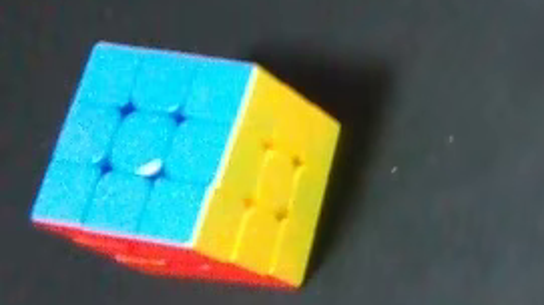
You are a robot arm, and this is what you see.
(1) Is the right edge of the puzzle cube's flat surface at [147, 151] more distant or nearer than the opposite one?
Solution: Nearer.
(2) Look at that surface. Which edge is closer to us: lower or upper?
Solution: Lower.
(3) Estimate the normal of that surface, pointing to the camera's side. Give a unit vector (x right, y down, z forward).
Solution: x=-0.42, y=-0.33, z=-0.84
